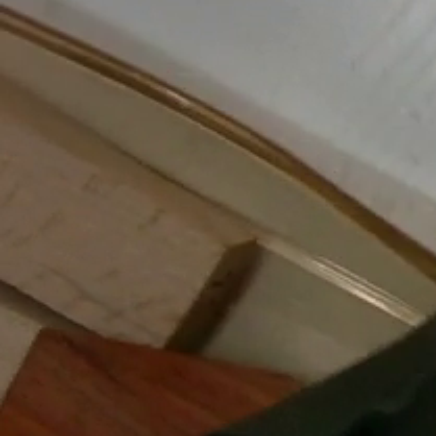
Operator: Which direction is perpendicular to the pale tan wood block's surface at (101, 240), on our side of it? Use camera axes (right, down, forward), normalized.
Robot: (-0.39, -0.09, -0.92)
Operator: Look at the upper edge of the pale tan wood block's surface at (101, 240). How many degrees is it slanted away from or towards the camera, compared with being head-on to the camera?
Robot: away by 5°
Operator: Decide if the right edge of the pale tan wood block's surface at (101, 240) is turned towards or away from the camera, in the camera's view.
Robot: towards
